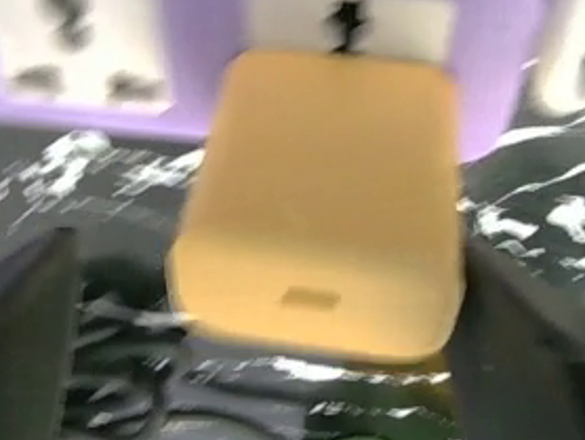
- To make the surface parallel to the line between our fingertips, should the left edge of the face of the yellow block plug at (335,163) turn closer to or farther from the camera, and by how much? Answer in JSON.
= {"turn": "farther", "degrees": 1}
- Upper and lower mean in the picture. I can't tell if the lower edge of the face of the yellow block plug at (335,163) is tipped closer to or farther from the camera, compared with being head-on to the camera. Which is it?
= Closer
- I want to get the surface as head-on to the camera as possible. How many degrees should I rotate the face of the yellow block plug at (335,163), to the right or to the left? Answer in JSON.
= {"turn": "left", "degrees": 6}
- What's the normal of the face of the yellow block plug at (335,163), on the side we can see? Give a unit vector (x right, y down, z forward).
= [0.04, -0.54, -0.84]
